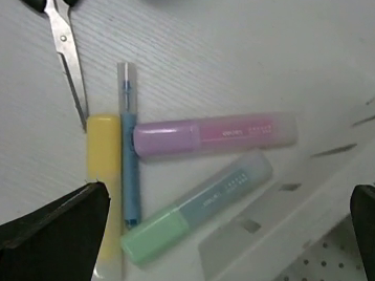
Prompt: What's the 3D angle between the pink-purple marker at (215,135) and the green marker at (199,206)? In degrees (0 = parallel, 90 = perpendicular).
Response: 27 degrees

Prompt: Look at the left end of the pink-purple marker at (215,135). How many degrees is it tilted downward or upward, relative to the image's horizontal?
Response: Down by 6 degrees

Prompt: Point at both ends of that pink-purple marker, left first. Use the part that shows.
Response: (134,143) and (296,127)

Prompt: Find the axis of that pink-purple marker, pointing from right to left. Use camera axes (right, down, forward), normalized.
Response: x=-0.99, y=0.10, z=-0.06

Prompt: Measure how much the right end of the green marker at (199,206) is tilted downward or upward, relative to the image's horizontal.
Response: Up by 34 degrees

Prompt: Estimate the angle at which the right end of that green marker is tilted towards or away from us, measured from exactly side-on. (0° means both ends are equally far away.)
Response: Away by 3 degrees

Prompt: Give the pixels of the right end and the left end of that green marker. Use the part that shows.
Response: (267,159) and (127,255)

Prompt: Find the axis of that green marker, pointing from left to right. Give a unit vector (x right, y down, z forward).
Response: x=0.84, y=-0.54, z=0.11

